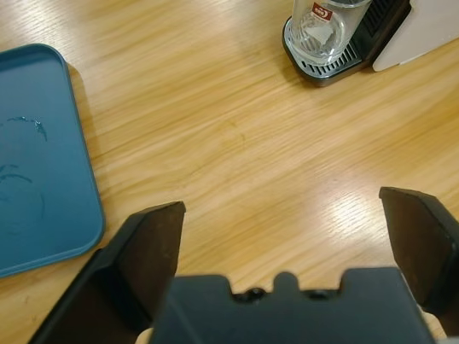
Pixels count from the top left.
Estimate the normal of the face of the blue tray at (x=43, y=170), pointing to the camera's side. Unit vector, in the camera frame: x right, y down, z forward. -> (-0.06, -0.25, -0.97)
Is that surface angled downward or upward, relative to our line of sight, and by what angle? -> 15° up
